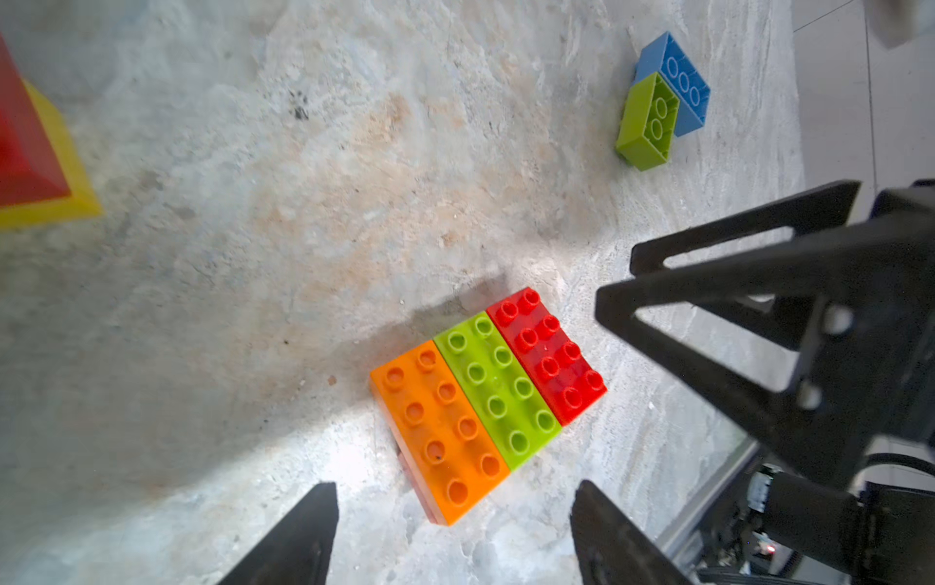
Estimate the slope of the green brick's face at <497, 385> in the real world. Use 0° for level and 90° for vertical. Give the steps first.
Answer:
Normal (right, down, forward): [0.31, -0.42, -0.85]
Up: [0.51, -0.04, -0.86]
Result: 25°
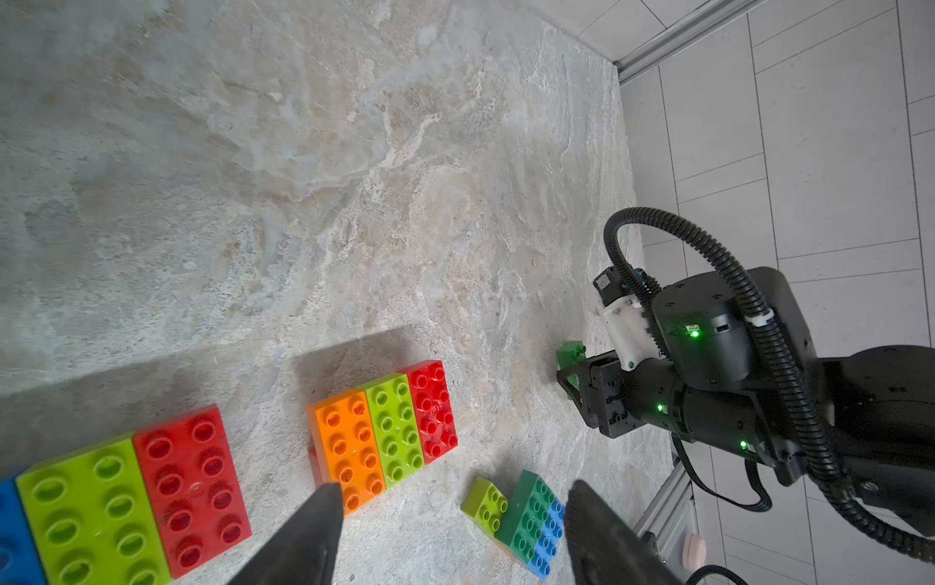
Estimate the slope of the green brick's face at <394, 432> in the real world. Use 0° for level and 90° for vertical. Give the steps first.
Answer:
Normal (right, down, forward): [0.68, -0.13, -0.72]
Up: [0.66, -0.11, -0.74]
Result: 2°
